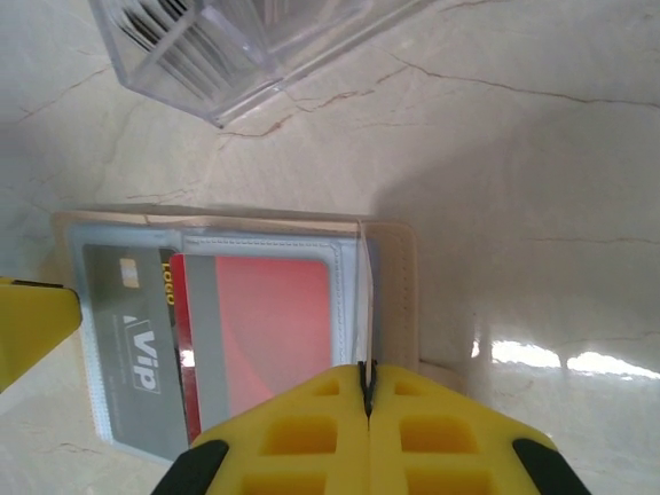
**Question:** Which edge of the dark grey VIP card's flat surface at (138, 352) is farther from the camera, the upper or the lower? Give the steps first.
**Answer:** Normal (right, down, forward): x=-0.49, y=0.22, z=-0.84
Result: lower

